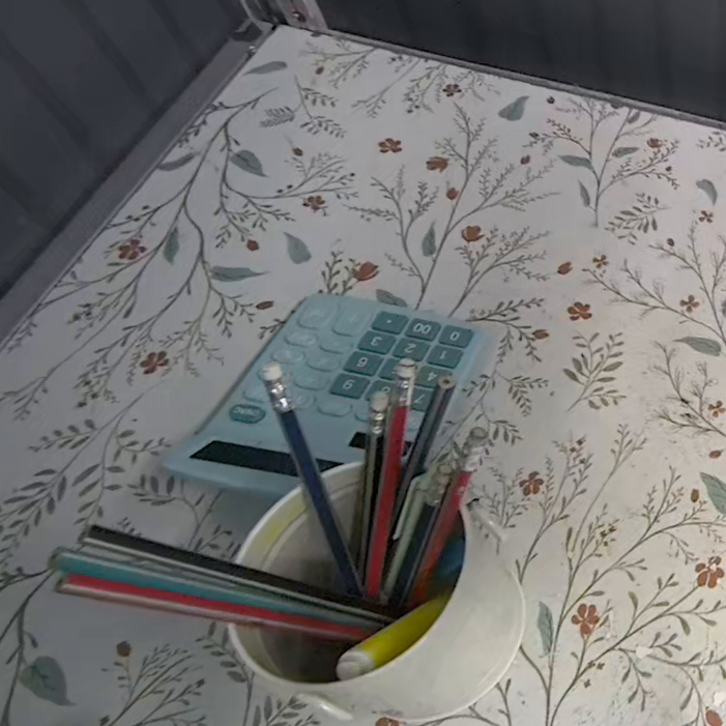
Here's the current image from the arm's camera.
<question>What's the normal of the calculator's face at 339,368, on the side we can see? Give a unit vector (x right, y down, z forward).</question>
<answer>[-0.27, -0.63, -0.73]</answer>
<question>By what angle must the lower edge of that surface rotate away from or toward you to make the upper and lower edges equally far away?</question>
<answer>turn it away from me by 41°</answer>
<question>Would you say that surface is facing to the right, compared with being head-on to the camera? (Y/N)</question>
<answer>N</answer>
